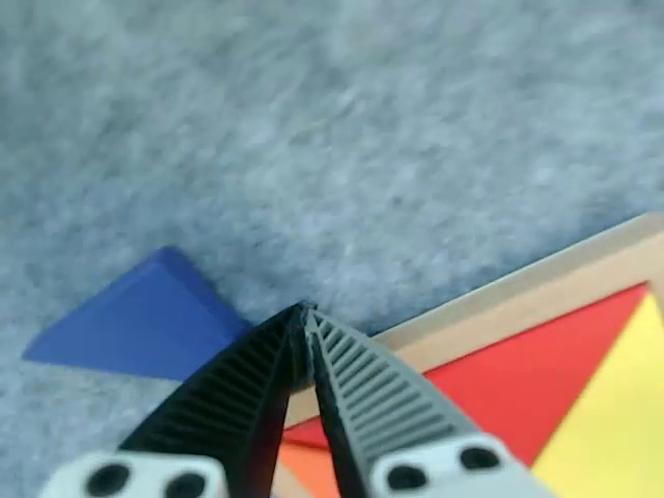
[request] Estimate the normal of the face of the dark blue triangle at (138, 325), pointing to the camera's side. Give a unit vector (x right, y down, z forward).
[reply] x=-0.02, y=0.49, z=-0.87
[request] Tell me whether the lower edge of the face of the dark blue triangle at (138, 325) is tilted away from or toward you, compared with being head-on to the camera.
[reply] away from me
